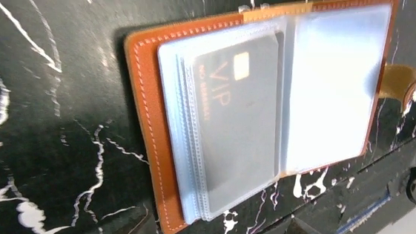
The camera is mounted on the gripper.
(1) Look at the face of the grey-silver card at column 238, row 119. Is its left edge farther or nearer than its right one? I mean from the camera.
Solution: nearer
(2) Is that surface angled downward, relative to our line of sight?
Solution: yes
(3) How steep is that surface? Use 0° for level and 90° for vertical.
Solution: 2 degrees
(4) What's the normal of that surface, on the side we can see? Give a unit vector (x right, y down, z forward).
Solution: (0.57, 0.31, -0.76)
